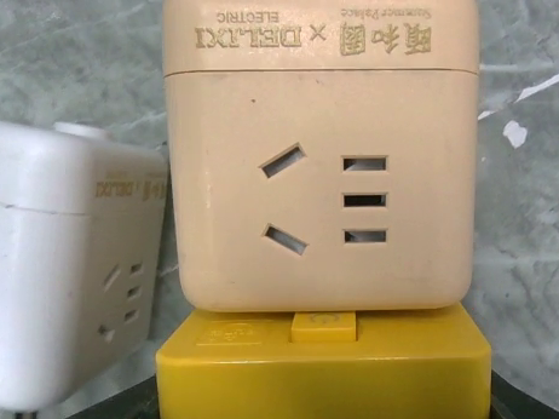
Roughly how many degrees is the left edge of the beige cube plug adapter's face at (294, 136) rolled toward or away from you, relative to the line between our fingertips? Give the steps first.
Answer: Normal (right, down, forward): (-0.12, 0.07, -0.99)
Line between the fingertips: (0.99, -0.01, -0.15)
Result: 2 deg toward
